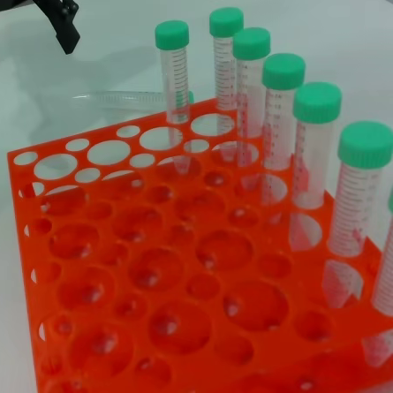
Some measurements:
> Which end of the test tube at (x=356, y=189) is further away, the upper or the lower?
The lower end
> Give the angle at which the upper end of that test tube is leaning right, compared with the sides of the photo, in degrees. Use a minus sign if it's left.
11
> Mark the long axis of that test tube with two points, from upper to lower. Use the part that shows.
(x=370, y=121) and (x=342, y=256)
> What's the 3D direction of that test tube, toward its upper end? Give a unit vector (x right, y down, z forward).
[-0.06, -0.69, -0.72]
